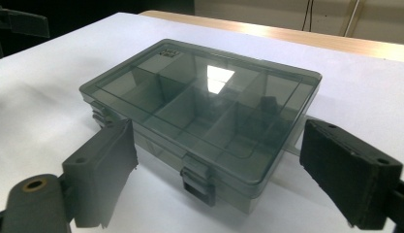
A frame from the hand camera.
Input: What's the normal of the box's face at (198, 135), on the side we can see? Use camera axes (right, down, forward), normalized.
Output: (-0.07, -0.77, -0.64)
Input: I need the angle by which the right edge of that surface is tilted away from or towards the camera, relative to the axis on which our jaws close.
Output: Towards by 5 degrees
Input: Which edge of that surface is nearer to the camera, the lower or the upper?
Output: Lower
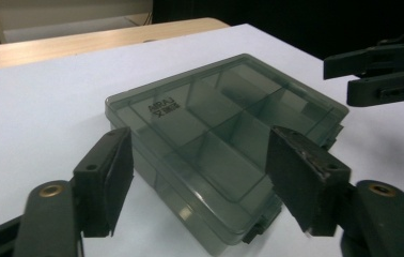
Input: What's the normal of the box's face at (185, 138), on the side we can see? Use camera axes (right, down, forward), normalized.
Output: (0.26, -0.73, -0.63)
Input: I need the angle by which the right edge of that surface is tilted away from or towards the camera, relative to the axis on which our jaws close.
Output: Away by 11 degrees
